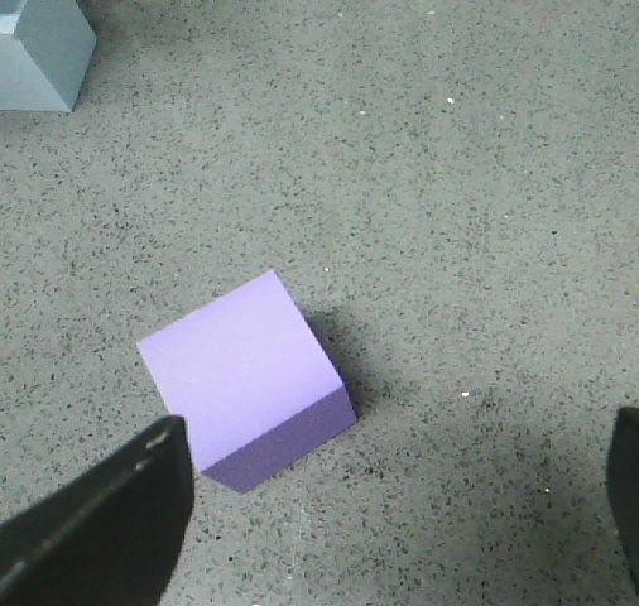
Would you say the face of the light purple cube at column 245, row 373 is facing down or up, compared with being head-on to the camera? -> Up
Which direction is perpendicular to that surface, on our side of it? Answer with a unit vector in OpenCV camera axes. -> [-0.13, -0.39, -0.91]
